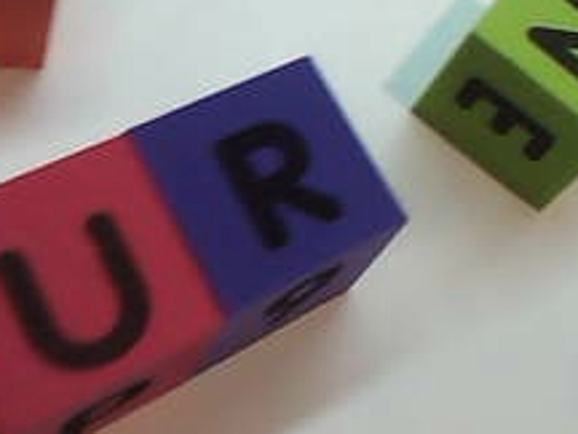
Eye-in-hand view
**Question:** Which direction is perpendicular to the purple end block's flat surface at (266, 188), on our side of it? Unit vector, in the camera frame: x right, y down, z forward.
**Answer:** (0.24, -0.36, -0.90)

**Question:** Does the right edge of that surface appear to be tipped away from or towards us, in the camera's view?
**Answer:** away

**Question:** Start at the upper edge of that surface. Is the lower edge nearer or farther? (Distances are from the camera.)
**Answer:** nearer

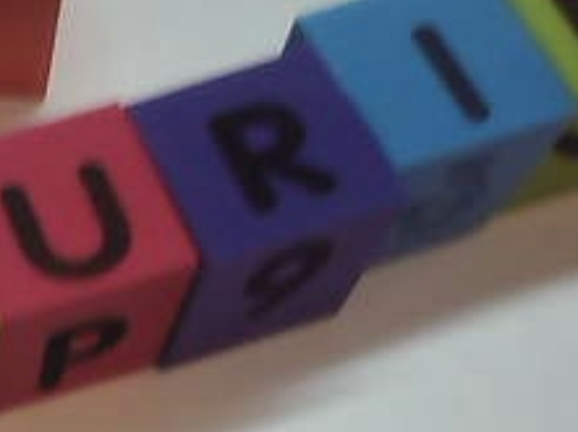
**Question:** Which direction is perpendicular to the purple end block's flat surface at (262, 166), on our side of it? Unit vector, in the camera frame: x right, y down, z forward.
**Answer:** (0.26, -0.58, -0.77)

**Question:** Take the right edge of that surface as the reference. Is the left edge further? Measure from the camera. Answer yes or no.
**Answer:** no

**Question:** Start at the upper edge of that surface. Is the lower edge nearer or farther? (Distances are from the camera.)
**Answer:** nearer

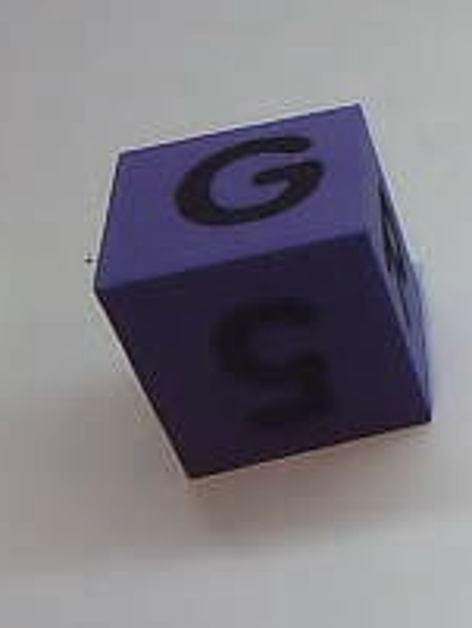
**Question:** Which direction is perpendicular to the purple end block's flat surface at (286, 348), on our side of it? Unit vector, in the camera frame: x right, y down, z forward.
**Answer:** (-0.02, 0.59, -0.81)

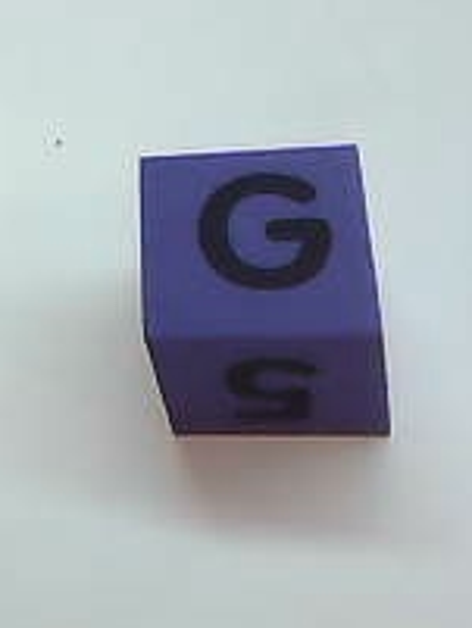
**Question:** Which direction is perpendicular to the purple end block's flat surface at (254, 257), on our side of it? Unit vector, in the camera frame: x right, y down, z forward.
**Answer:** (-0.08, -0.48, -0.87)

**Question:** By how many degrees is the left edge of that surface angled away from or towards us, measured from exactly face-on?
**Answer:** away by 5°

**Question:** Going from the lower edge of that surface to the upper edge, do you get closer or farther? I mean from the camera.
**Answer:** farther

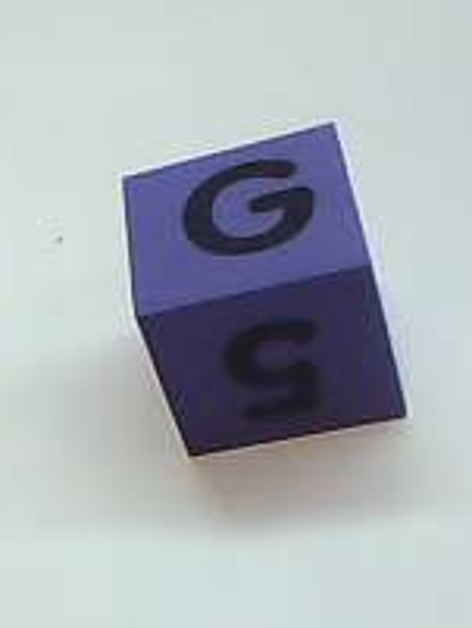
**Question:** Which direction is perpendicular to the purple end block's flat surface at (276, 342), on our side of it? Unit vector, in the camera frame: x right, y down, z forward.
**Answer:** (0.12, 0.69, -0.71)

